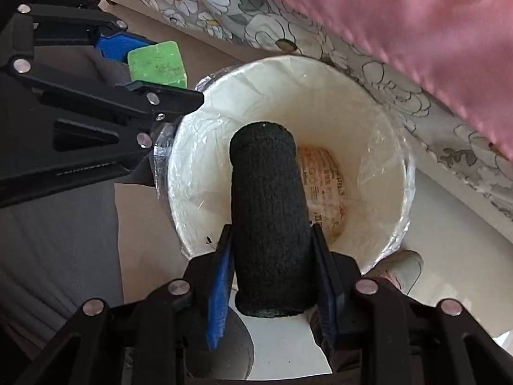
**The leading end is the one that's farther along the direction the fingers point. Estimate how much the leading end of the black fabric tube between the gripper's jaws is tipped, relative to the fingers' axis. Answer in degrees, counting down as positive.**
-43

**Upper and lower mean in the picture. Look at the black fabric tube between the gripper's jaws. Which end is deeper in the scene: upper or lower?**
upper

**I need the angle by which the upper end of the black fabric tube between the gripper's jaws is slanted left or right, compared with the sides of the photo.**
6 deg left

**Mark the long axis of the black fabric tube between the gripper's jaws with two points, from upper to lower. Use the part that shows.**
[261, 121] and [280, 316]

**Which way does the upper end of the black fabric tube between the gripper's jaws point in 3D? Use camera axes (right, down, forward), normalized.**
[-0.07, -0.89, 0.45]

